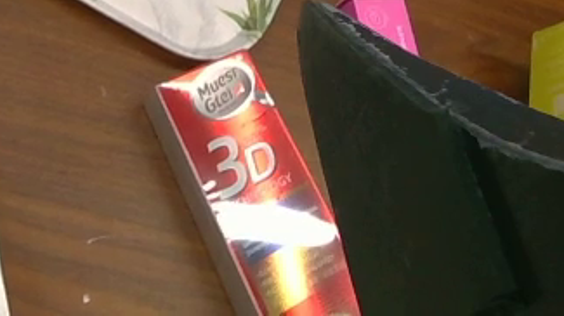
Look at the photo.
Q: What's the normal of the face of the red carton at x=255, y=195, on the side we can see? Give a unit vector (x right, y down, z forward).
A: (0.32, -0.17, -0.93)
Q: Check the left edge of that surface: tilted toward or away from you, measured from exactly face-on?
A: toward
